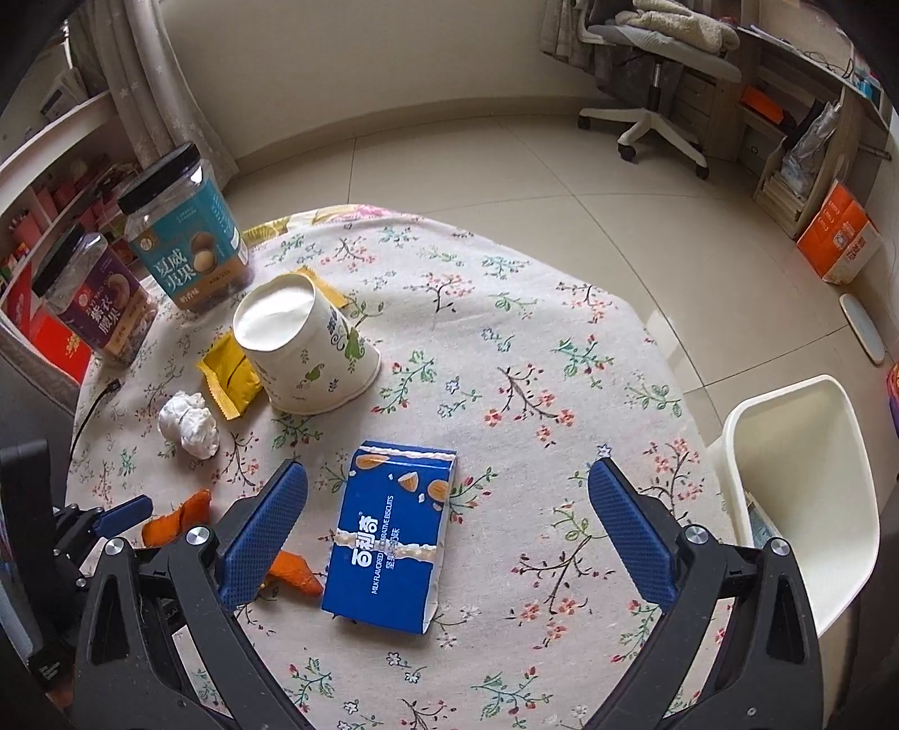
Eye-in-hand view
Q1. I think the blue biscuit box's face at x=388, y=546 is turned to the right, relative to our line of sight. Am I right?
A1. No

